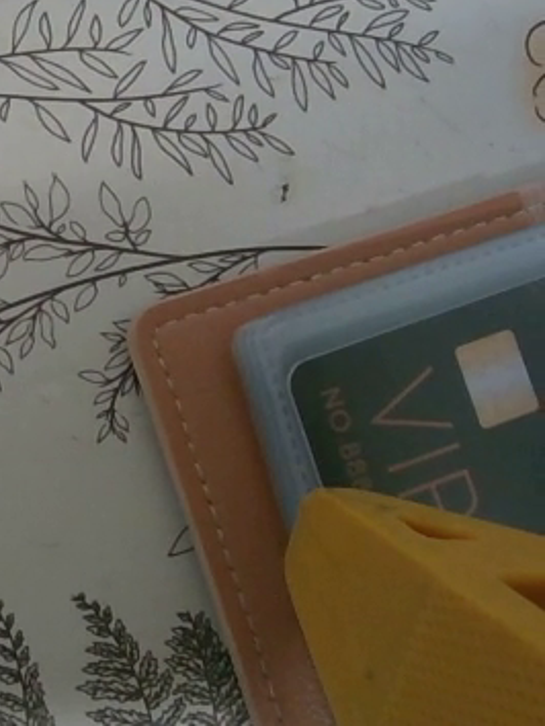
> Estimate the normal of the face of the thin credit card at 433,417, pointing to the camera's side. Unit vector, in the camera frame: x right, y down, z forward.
[0.42, 0.06, -0.90]
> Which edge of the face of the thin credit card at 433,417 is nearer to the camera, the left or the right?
left
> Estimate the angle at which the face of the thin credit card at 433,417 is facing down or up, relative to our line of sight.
7 deg down
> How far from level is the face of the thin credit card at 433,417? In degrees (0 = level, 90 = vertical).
1 deg
